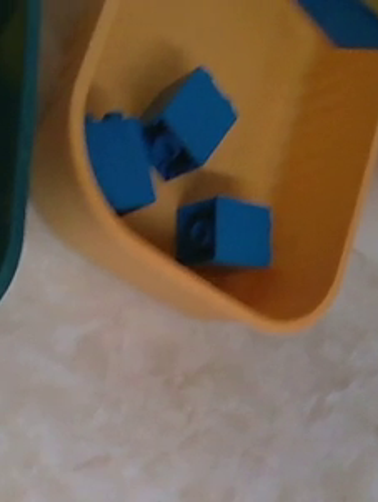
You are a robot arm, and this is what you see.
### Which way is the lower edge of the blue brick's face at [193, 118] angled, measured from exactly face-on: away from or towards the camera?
Towards

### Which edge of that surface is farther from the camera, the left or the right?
The right edge

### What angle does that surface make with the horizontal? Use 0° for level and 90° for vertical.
1°

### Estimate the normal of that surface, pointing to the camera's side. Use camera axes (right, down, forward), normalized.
x=0.60, y=-0.16, z=-0.78

